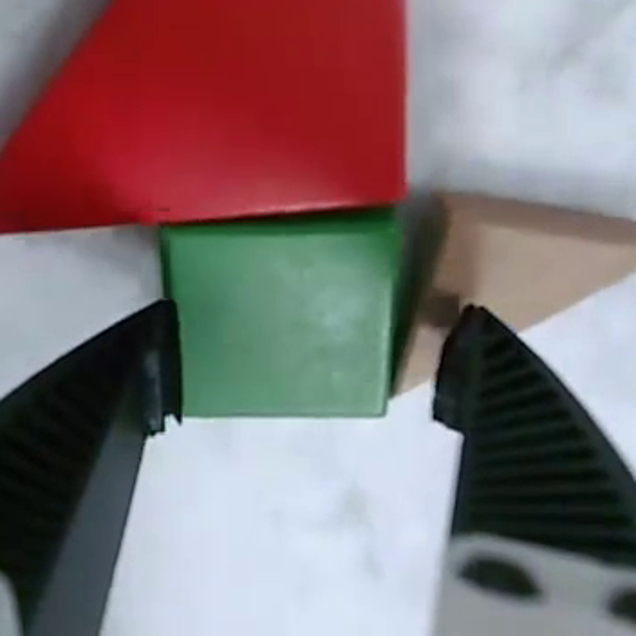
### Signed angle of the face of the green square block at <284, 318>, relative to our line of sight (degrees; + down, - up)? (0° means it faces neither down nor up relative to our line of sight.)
33

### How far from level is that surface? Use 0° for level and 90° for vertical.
1°

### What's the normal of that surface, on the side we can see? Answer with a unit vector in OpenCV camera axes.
(0.08, 0.54, -0.84)

